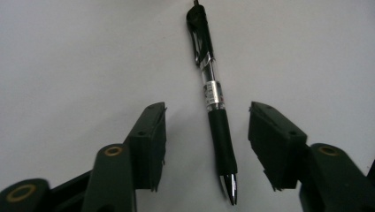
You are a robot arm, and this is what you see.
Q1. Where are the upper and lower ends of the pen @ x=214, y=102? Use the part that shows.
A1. x=193, y=0 and x=234, y=204

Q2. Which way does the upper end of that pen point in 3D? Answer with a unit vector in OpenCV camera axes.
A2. x=-0.15, y=-0.94, z=0.32

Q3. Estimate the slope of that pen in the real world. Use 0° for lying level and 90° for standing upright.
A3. 0 degrees

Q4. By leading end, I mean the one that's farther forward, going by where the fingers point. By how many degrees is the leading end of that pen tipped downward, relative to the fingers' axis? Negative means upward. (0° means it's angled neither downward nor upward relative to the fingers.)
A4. -54

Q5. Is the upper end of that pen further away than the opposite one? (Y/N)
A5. Y

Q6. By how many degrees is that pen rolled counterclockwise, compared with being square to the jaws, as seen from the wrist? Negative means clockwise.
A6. 10

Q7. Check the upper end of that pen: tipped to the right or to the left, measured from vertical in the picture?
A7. left

